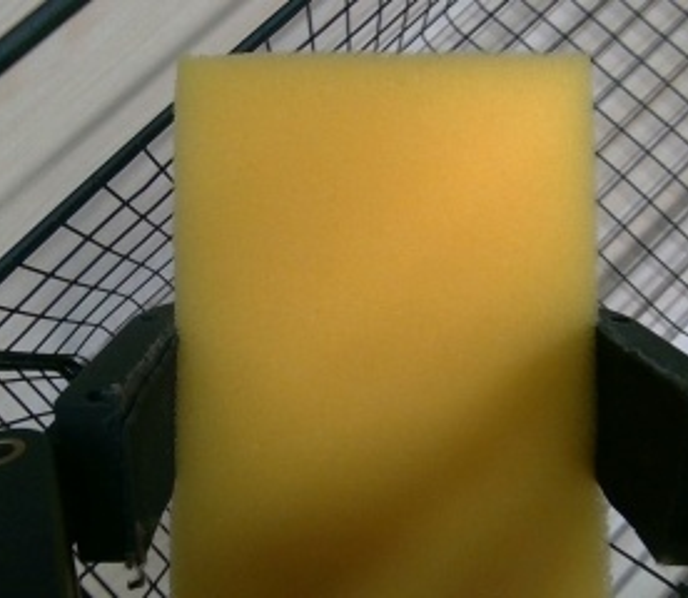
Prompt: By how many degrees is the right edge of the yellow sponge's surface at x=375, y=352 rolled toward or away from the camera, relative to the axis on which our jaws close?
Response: away by 1°

